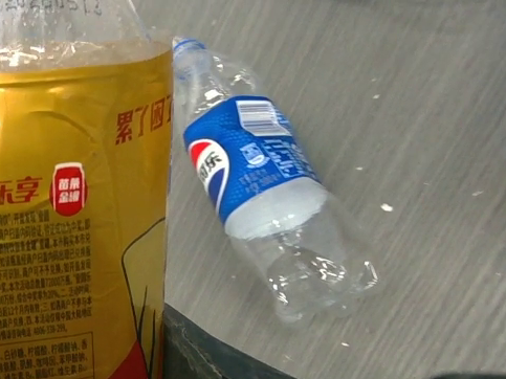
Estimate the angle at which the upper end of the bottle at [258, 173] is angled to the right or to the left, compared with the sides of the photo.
32° left

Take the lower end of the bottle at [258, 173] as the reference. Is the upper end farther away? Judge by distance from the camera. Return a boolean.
true

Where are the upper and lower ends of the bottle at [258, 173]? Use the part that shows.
[174, 39] and [346, 314]

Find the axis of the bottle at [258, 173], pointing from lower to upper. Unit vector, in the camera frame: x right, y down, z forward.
x=-0.42, y=-0.74, z=0.53

